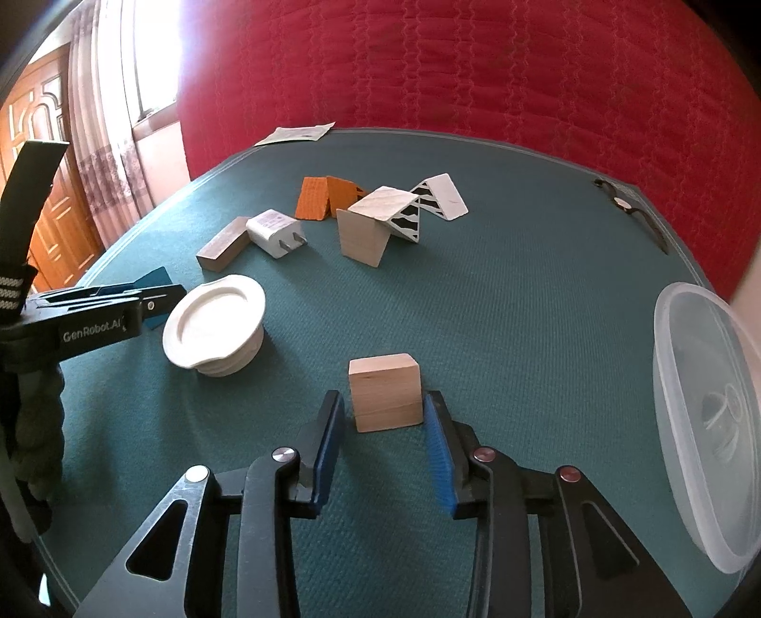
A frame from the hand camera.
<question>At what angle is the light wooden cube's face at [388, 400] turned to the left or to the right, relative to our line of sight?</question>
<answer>To the right by 5°.</answer>
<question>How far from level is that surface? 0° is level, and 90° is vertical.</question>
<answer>45°.</answer>
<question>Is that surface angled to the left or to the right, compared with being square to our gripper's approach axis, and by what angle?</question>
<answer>To the right by 3°.</answer>
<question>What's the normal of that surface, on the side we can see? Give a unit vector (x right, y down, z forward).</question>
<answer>[0.06, 0.03, -1.00]</answer>
